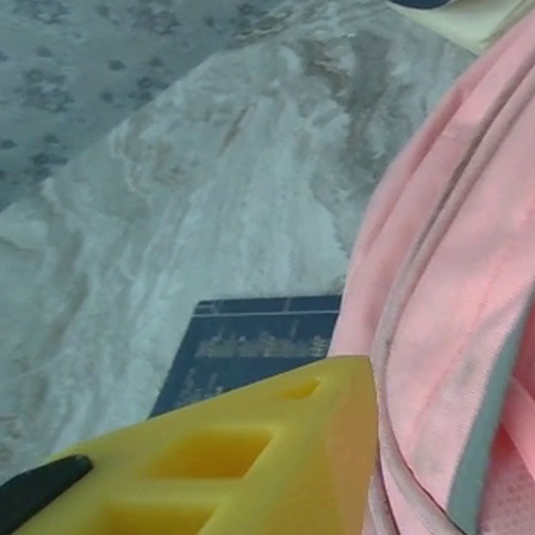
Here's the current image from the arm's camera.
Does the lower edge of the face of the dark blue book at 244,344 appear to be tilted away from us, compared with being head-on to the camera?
no
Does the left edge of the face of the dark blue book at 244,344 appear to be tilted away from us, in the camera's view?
yes
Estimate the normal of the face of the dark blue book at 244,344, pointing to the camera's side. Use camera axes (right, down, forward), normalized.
[-0.59, -0.49, -0.64]
